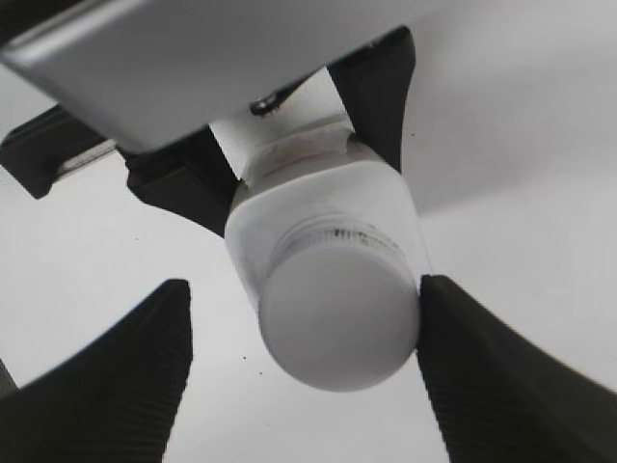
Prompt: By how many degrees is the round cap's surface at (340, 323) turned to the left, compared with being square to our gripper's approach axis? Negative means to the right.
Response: 2

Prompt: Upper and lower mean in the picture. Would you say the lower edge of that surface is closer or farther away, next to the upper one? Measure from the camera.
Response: farther away

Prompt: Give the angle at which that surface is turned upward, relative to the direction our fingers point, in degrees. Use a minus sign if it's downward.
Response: 9

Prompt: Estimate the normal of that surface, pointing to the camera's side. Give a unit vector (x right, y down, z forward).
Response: x=-0.02, y=0.30, z=-0.95

